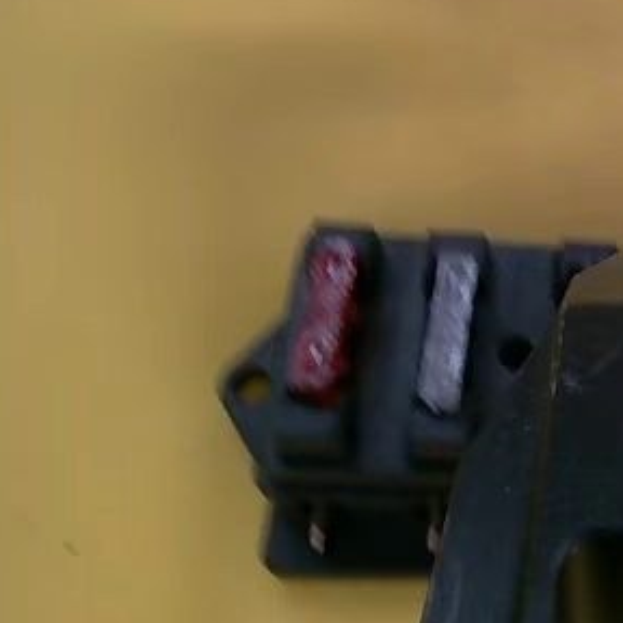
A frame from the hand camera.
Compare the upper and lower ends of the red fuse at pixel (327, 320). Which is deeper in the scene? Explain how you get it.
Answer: Ends: upper (342, 237); lower (312, 405)
Axis, lower to upper (right, down, forward): (0.14, -0.89, 0.43)
Result: Upper
